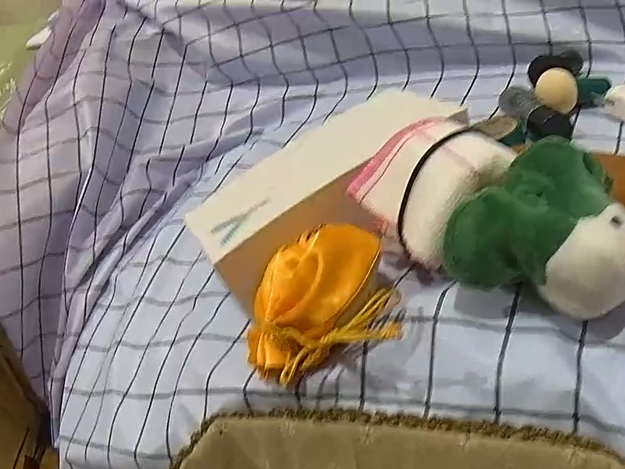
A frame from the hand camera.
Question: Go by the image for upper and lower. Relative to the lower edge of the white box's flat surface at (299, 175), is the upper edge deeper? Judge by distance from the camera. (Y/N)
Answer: Y

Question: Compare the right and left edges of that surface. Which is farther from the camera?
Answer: The left edge

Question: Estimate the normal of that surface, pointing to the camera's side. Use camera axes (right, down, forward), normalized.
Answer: (-0.40, -0.75, -0.52)

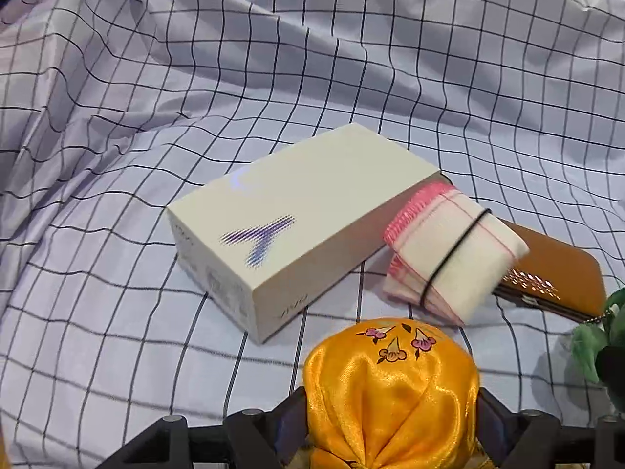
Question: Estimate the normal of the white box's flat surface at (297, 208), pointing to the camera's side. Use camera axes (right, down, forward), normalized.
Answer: (0.07, -0.72, -0.69)

